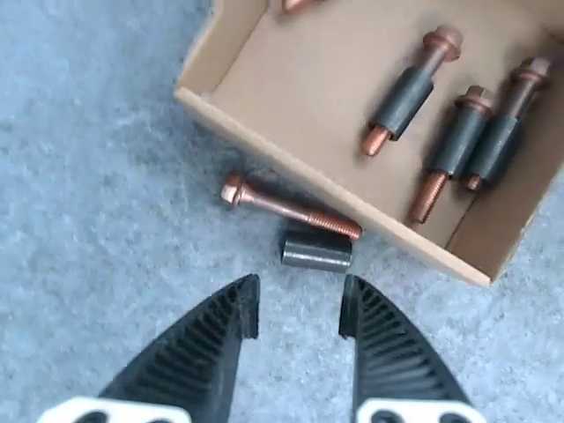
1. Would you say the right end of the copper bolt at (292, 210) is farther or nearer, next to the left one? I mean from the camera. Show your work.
Ends: right (361, 234); left (223, 186)
Axis, left to right (right, down, forward): [0.93, 0.32, 0.17]
Result: Farther.
